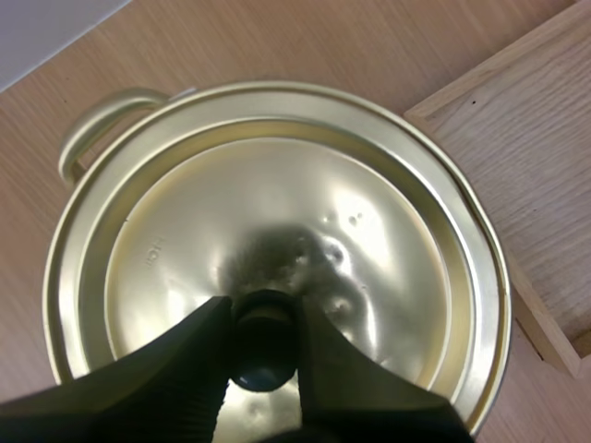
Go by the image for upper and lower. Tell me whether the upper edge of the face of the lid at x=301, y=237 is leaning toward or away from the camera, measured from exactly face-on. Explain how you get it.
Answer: Normal (right, down, forward): x=-0.08, y=0.12, z=-0.99
Result: toward the camera
